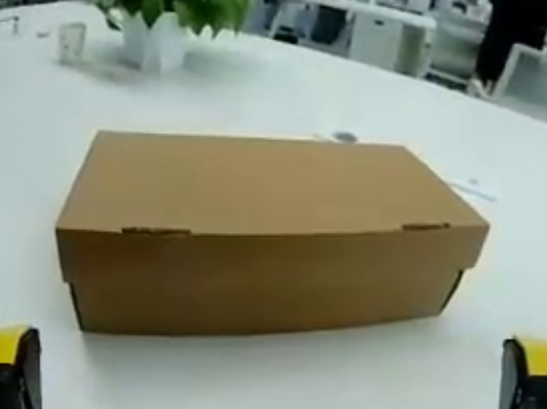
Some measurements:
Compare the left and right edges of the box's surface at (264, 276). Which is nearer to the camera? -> Left.
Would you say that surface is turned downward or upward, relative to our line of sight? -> Down.
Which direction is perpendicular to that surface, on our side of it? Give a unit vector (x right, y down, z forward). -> x=0.19, y=0.58, z=-0.80
